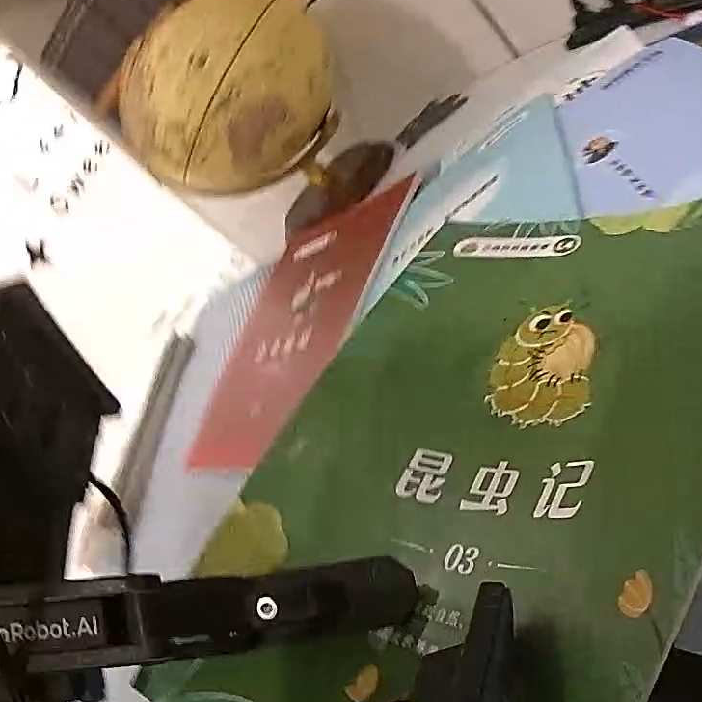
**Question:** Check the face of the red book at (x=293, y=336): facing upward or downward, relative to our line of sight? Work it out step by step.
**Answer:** Normal (right, down, forward): (-0.72, -0.52, -0.46)
Result: Upward.

